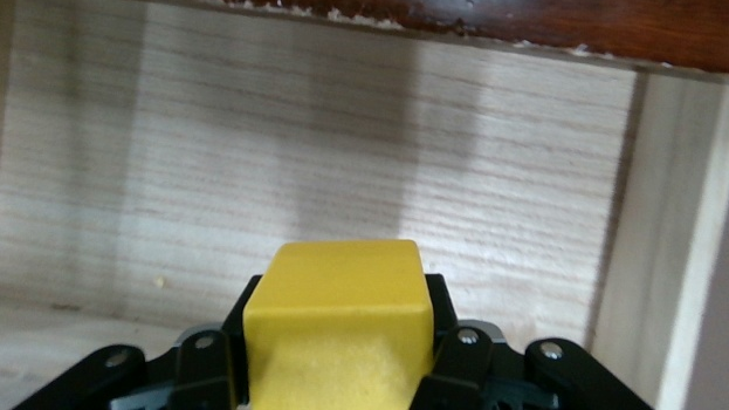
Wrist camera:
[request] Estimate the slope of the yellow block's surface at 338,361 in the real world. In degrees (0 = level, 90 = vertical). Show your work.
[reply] Normal (right, down, forward): [-0.01, 0.26, -0.97]
Up: [-0.05, 0.21, -0.98]
Result: 4 degrees
